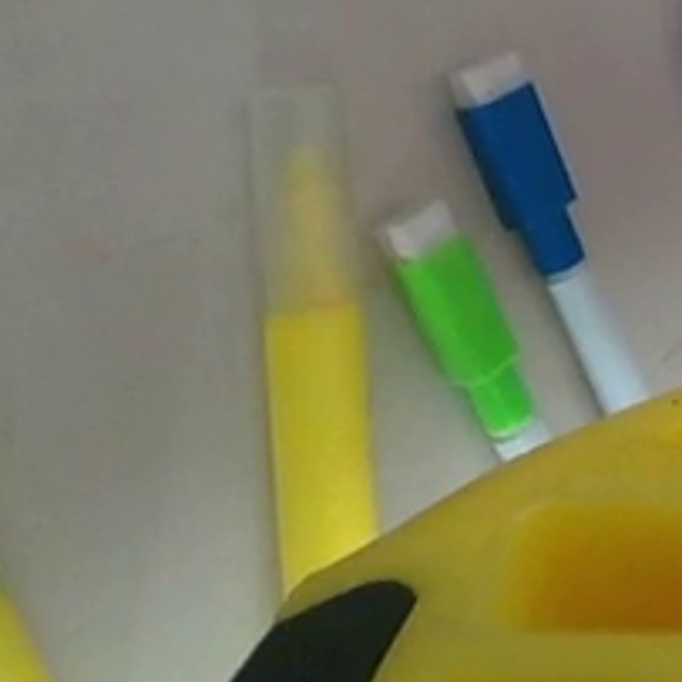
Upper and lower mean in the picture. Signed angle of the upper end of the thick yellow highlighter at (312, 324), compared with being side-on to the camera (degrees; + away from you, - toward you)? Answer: 3
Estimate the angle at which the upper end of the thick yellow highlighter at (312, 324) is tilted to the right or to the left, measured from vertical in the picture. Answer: left by 5 degrees
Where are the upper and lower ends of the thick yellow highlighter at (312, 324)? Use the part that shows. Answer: (291, 87) and (336, 578)
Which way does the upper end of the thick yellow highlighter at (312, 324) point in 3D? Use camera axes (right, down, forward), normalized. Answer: x=-0.14, y=-0.99, z=0.04
